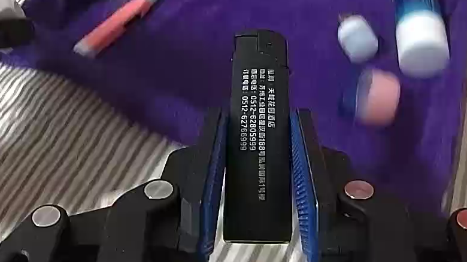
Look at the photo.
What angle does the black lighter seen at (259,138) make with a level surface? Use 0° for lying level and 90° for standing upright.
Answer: 10 deg
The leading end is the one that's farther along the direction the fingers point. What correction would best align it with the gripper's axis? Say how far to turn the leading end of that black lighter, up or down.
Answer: turn it 41 deg down
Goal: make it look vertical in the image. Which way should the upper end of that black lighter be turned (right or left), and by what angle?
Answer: 0 deg
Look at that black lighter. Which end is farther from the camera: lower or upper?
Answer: the upper end
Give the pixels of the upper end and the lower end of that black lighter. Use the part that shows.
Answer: (259,30) and (260,244)
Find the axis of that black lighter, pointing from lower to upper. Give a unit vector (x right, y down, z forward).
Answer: [0.03, -0.95, 0.31]
